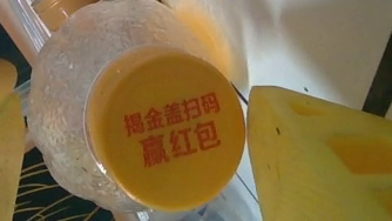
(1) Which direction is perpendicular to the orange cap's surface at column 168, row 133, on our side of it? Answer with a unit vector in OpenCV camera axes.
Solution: (0.23, 0.24, -0.94)
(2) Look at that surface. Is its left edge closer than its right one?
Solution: yes
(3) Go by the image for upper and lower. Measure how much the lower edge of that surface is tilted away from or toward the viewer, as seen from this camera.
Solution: away by 17 degrees
